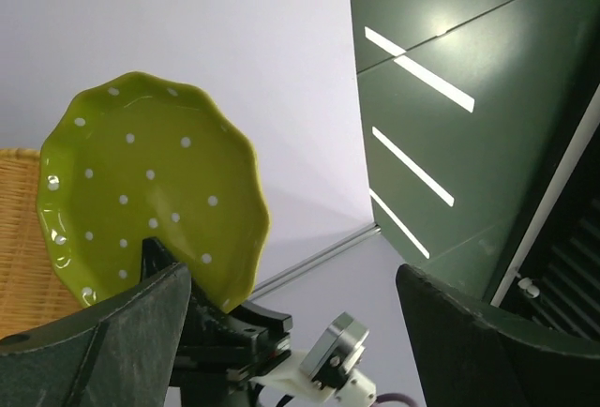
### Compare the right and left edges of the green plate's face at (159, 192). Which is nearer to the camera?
Right.

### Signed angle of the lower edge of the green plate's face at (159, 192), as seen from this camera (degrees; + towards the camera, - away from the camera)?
1

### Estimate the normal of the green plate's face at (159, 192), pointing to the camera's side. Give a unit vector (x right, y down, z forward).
(-0.28, 0.00, -0.96)

